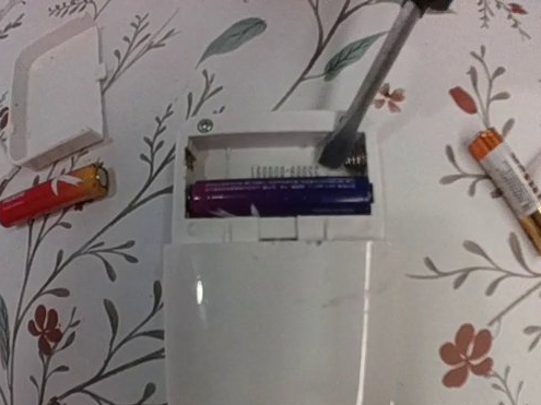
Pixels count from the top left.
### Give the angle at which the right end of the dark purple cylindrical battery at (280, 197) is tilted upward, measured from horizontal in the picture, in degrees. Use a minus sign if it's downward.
1

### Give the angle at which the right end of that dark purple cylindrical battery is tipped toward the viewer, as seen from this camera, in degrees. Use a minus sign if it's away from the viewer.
2

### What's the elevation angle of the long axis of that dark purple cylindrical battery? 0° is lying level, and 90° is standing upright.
2°.

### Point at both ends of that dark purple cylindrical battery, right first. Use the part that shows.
(373, 196) and (186, 200)

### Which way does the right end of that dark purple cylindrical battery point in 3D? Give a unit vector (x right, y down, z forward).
[1.00, -0.02, -0.06]

